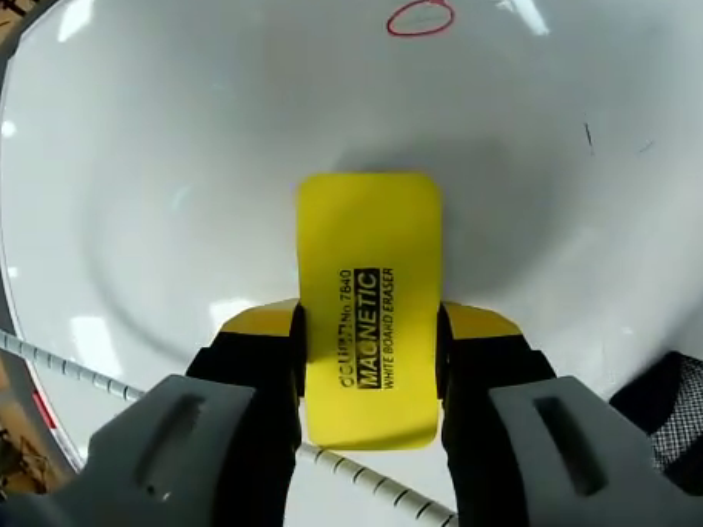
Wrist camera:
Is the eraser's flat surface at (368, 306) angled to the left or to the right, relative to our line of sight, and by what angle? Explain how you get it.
Normal (right, down, forward): x=-0.06, y=0.06, z=-1.00
Result: 0°.
